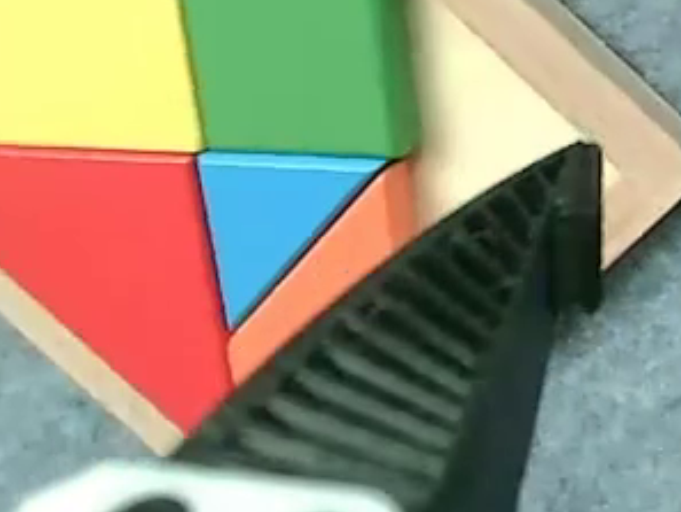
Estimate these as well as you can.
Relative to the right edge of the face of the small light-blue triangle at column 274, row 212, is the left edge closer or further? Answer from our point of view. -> Further
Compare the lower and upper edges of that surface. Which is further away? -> The lower edge
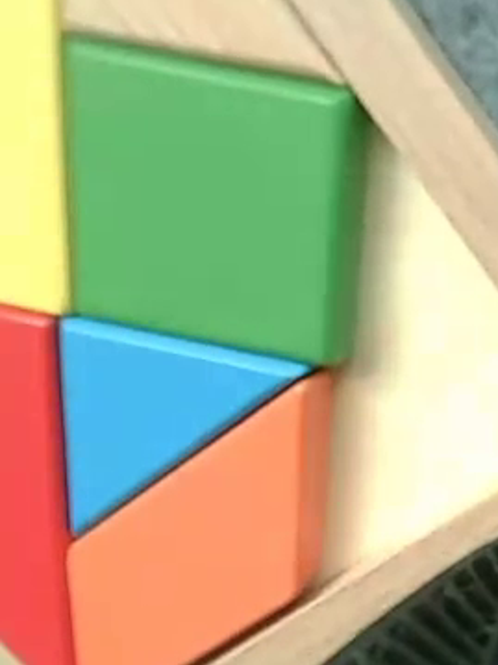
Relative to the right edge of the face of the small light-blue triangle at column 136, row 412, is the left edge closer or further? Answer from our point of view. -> Further
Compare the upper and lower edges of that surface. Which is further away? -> The lower edge
